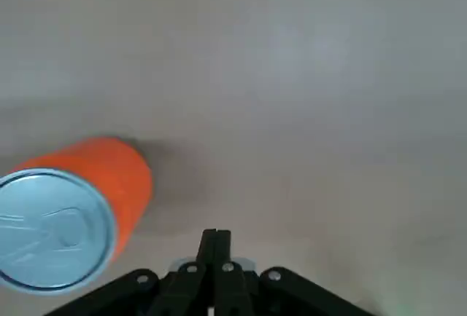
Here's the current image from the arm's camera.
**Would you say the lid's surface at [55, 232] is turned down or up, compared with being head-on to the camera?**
down

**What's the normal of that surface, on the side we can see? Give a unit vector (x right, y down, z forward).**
x=0.14, y=0.21, z=-0.97

